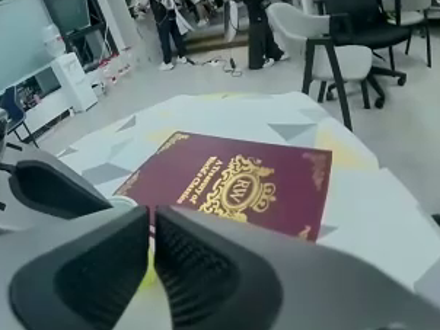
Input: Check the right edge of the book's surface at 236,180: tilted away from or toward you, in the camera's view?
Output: Toward
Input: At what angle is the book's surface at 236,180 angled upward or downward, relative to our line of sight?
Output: Up by 42°
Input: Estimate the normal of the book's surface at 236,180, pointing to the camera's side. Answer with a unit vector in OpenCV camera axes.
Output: (-0.19, -0.71, -0.68)
